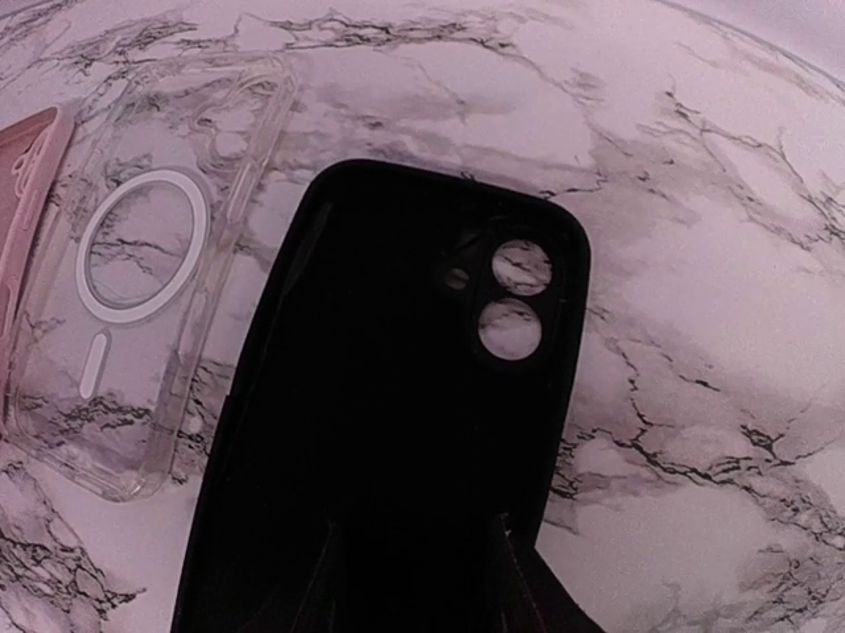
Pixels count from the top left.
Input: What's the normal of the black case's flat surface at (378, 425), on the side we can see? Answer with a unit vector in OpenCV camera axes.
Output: x=-0.02, y=-0.29, z=-0.96
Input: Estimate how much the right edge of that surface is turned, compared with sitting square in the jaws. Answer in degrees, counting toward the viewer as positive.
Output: 2
